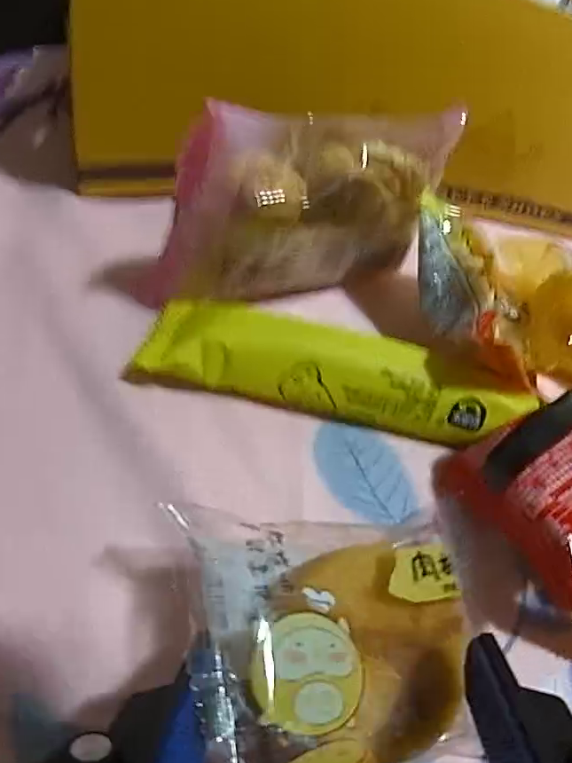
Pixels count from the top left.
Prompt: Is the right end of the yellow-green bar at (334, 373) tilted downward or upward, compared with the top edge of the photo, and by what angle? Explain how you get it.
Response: Ends: right (534, 426); left (131, 333)
Result: Down by 13°

